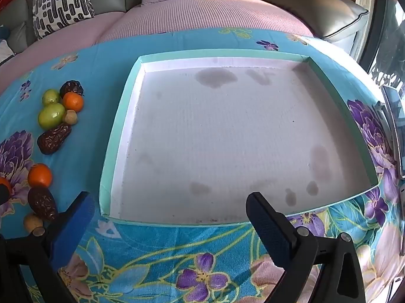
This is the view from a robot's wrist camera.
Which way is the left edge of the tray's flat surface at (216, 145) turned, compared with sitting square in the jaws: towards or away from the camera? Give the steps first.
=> Normal (right, down, forward): [0.00, -0.50, -0.87]
Line between the fingertips: [0.98, 0.00, 0.19]
Result: Away.
